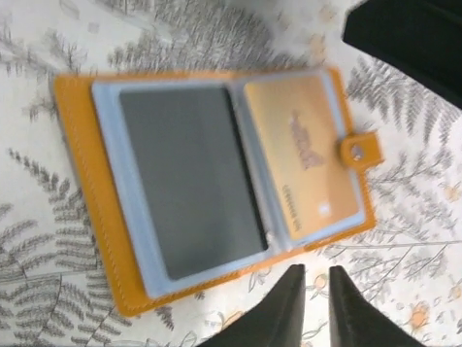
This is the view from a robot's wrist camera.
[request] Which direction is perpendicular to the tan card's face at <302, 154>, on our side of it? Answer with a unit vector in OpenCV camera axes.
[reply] x=0.42, y=-0.18, z=-0.89
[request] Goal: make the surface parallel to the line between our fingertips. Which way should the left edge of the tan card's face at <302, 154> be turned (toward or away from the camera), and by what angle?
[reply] turn it 37° away from the camera
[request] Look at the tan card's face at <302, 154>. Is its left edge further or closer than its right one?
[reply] closer
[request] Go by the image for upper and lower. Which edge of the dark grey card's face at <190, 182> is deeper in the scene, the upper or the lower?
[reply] upper
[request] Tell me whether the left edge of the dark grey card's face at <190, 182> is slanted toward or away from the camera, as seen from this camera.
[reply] toward
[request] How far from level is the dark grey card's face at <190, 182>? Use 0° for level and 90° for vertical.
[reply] 0°
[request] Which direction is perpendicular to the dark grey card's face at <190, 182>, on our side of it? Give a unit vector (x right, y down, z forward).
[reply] x=0.42, y=-0.19, z=-0.89
